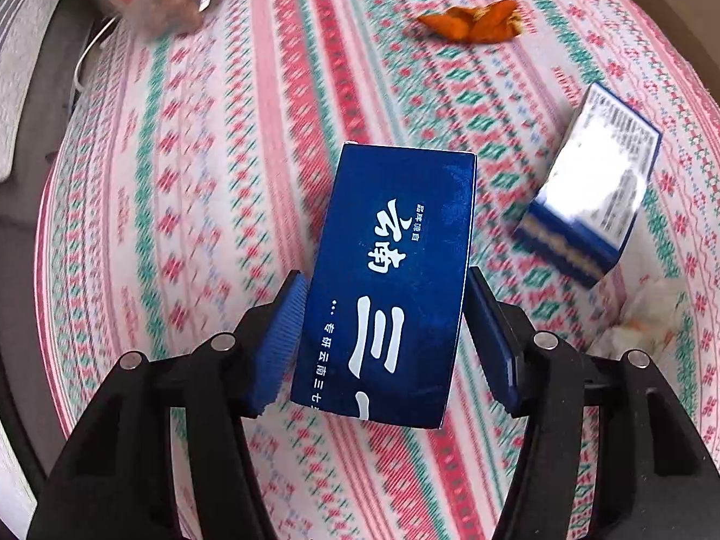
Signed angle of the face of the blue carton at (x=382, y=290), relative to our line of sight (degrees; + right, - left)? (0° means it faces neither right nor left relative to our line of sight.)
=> -7
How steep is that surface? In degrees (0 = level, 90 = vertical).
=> 8 degrees
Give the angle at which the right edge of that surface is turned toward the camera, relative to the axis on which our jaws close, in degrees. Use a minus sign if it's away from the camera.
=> 8
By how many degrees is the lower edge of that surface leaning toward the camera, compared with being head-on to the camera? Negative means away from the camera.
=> 7
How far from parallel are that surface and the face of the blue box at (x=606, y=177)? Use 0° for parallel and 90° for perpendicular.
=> 9 degrees
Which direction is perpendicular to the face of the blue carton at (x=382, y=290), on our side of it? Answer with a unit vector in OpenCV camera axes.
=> x=-0.19, y=-0.19, z=-0.96
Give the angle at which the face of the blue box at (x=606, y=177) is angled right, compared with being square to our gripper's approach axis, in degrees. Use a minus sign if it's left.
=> -6
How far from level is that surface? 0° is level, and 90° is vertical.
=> 1 degree
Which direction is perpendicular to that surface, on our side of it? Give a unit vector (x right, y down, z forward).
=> x=-0.15, y=-0.03, z=-0.99
